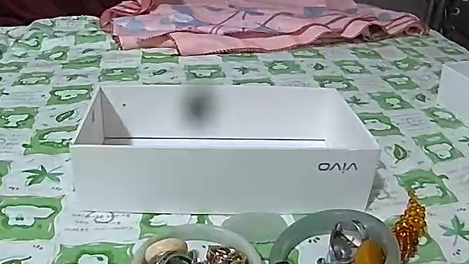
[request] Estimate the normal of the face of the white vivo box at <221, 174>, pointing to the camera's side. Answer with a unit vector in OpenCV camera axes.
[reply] [0.11, 0.45, -0.89]
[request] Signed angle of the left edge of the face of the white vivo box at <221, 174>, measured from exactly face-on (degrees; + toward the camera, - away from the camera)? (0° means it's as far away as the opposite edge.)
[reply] 5
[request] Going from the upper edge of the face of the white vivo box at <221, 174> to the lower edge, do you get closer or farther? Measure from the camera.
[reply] Farther.
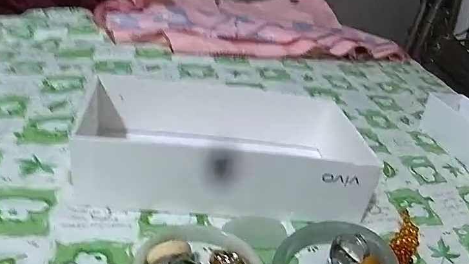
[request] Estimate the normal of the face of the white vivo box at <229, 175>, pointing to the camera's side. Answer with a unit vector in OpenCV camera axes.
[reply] [0.14, 0.48, -0.86]
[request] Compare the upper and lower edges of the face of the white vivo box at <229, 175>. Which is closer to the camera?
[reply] The upper edge.
